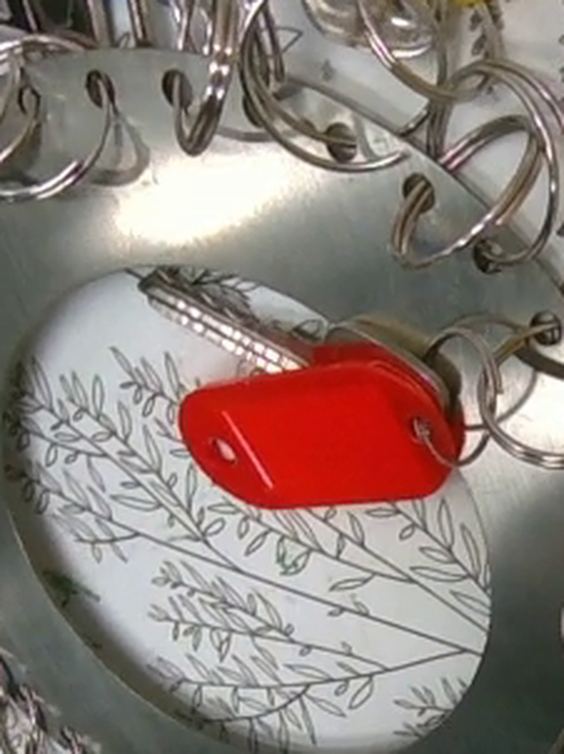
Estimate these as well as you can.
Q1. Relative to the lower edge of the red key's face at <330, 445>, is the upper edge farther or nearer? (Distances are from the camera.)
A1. Nearer

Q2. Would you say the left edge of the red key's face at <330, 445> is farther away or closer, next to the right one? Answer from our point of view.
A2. Farther away

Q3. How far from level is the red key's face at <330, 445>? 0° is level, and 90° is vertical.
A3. 13 deg

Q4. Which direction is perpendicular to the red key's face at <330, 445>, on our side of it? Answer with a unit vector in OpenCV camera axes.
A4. (-0.47, 0.49, -0.73)

